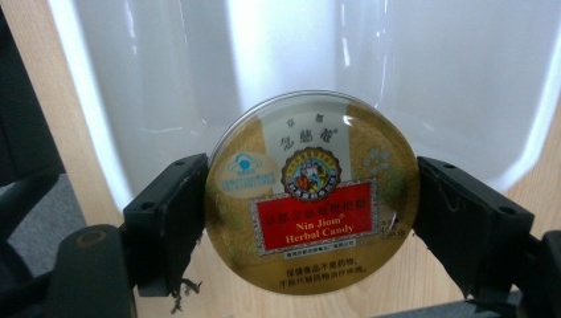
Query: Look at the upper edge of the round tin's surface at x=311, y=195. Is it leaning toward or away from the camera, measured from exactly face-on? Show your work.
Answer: Normal (right, down, forward): [0.10, 0.28, -0.96]
Result: toward the camera
